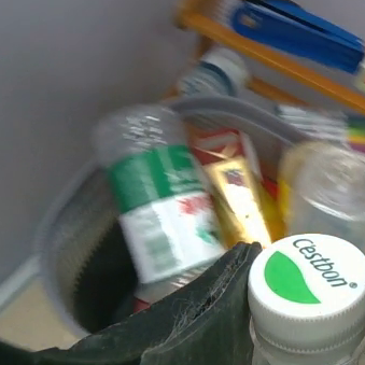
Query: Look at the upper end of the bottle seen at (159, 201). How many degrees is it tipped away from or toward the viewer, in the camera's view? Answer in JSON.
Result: {"direction": "away", "degrees": 6}
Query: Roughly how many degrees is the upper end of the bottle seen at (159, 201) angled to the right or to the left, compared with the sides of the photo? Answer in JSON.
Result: {"direction": "left", "degrees": 15}
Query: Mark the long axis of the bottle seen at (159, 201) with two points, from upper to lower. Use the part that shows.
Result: (134, 106) and (184, 294)
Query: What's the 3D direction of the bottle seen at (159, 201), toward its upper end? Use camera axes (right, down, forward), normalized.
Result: x=-0.25, y=-0.96, z=0.13
